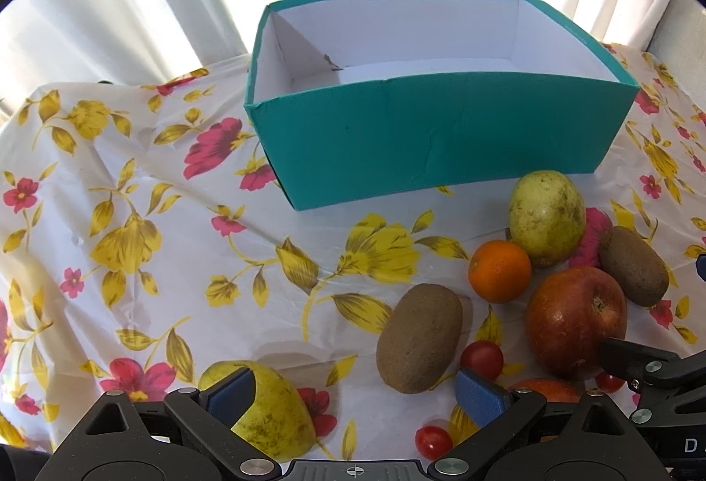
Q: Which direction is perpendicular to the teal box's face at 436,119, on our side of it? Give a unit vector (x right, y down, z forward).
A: [0.14, 0.86, -0.49]
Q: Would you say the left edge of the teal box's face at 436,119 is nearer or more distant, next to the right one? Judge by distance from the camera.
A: Nearer.
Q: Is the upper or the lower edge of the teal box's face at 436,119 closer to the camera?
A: Upper.
